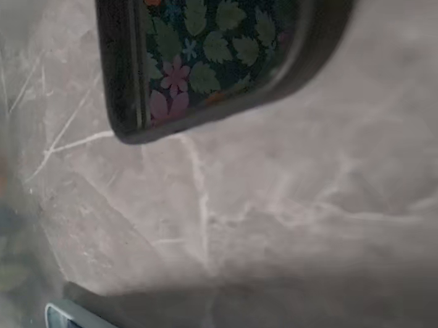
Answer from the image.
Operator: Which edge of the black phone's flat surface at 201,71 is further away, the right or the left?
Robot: left
